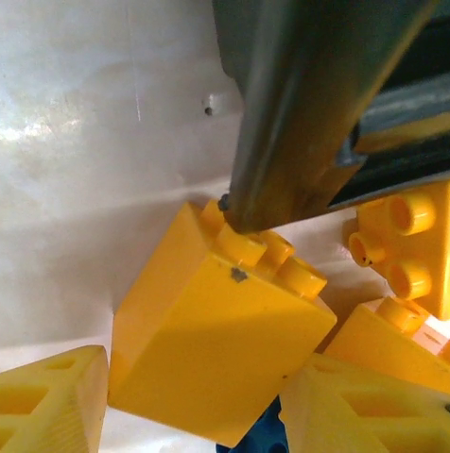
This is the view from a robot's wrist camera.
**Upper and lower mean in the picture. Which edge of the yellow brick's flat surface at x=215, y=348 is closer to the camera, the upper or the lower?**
the upper edge

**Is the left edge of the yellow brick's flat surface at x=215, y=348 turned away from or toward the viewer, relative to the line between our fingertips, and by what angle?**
toward the viewer by 4°

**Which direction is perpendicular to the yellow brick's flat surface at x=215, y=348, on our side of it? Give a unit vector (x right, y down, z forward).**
x=0.14, y=0.38, z=-0.91

